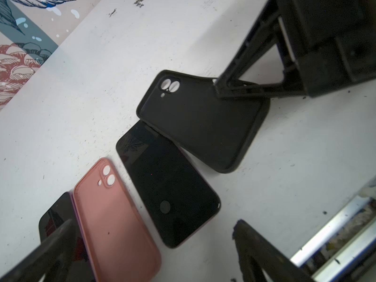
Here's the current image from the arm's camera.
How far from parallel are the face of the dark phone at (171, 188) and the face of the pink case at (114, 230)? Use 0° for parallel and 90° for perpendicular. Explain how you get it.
Normal (right, down, forward): (-0.26, -0.37, -0.89)
Other normal: (-0.26, -0.39, -0.89)
Result: 1°
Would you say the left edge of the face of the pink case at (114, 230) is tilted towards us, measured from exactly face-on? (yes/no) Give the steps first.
Normal (right, down, forward): (-0.26, -0.39, -0.89)
Result: no
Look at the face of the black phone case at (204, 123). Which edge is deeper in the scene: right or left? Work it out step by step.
Normal (right, down, forward): (-0.52, -0.21, -0.83)
Result: left
